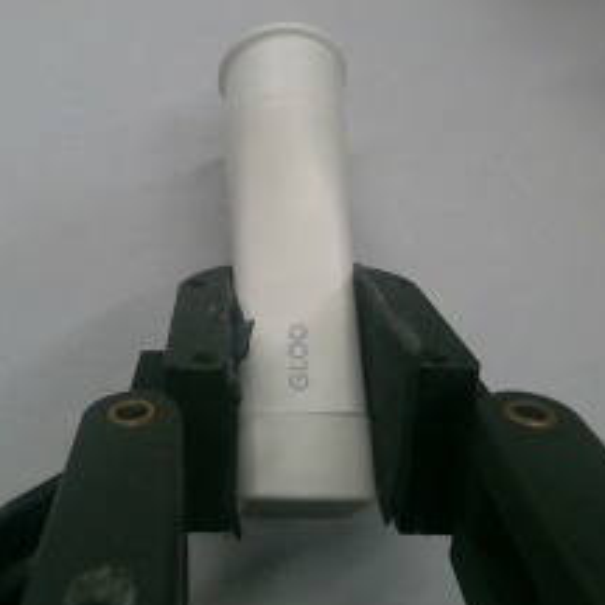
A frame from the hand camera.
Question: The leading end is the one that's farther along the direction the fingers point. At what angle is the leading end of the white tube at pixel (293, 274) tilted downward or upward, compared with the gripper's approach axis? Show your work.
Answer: Ends: upper (275, 25); lower (309, 514)
Axis, lower to upper (right, down, forward): (-0.07, -0.93, 0.36)
Fingers: (-0.11, -0.29, 0.95)
Result: 52 degrees up

